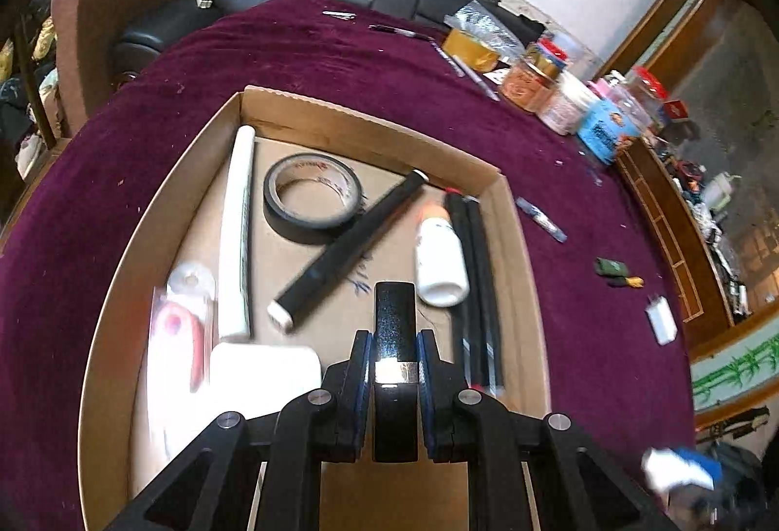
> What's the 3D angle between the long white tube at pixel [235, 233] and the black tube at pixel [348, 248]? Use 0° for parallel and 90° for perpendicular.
46°.
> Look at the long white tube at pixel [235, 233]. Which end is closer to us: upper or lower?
The lower end.
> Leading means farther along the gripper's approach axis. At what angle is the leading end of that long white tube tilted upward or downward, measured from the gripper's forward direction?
50° upward.
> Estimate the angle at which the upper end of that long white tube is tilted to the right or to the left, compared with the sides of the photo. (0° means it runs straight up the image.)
3° to the right.
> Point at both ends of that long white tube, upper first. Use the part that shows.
[247, 125] and [236, 341]
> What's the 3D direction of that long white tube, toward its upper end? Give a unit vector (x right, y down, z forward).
[-0.22, -0.89, 0.40]
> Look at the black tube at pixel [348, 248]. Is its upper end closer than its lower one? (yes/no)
No.
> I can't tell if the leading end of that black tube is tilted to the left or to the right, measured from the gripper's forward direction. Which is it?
To the right.
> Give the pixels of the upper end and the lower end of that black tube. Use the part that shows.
[423, 172] and [277, 325]
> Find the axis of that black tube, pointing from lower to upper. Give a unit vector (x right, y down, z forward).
[0.51, -0.64, 0.58]
